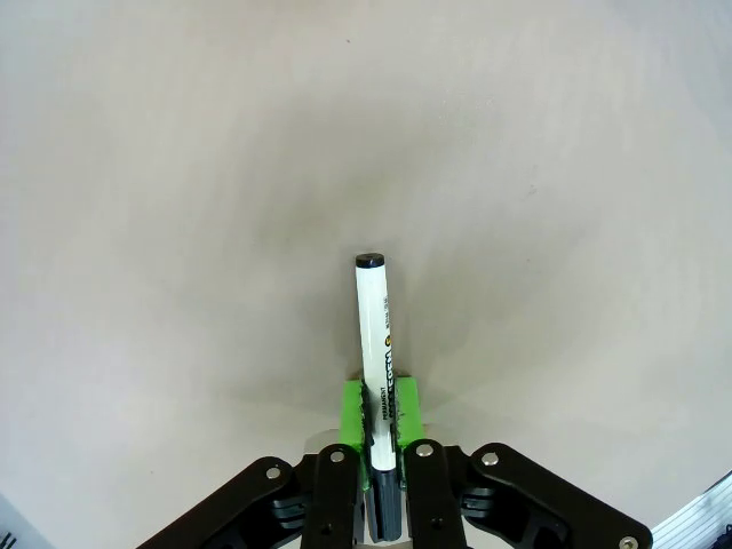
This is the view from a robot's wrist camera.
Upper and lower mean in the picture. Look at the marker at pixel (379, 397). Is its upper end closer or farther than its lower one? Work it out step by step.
Ends: upper (369, 253); lower (387, 540)
Axis, lower to upper (right, down, forward): (-0.07, -0.99, -0.11)
Result: closer
